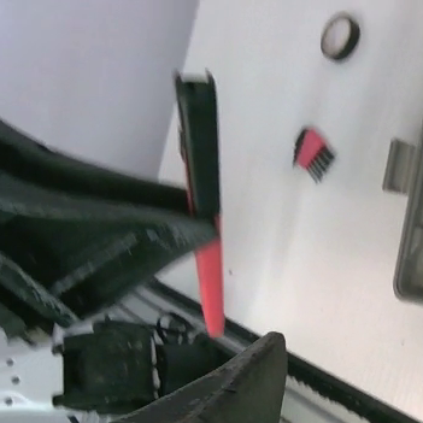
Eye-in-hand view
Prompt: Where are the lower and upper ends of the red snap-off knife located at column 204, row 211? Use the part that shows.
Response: column 215, row 336 and column 194, row 74

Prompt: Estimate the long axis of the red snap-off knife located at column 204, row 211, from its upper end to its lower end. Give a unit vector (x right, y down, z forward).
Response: (0.04, 0.86, 0.51)

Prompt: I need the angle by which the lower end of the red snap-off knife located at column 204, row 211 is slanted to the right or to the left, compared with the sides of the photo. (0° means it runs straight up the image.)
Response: 5 deg right

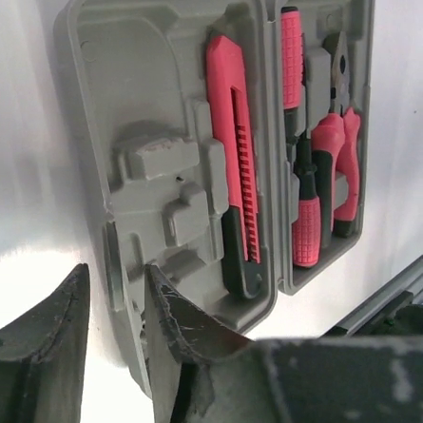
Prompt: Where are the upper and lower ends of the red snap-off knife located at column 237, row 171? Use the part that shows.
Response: column 224, row 34 and column 248, row 298

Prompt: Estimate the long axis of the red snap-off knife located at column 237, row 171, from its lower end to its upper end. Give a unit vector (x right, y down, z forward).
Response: (-0.11, -0.94, -0.34)

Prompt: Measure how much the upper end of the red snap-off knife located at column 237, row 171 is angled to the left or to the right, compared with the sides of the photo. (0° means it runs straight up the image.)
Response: 5 deg left

